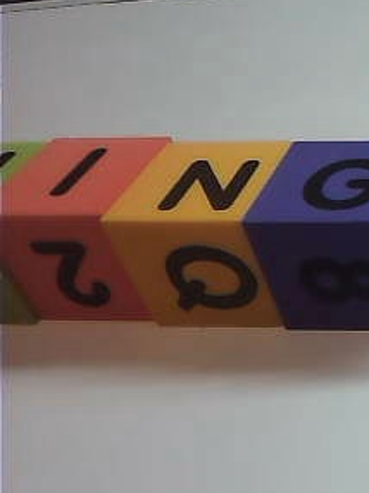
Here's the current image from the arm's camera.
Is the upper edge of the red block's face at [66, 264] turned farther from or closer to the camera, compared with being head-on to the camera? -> closer
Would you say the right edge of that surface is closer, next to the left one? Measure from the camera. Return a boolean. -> true
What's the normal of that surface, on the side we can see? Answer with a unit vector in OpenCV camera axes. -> [-0.38, 0.62, -0.68]
